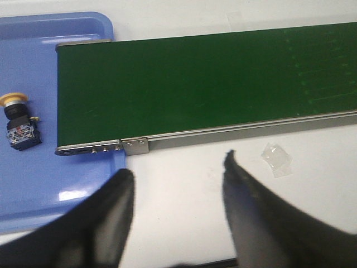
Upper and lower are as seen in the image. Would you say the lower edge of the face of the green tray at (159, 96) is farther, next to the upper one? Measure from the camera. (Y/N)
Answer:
N
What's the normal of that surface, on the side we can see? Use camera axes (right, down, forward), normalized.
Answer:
[0.08, -0.33, -0.94]
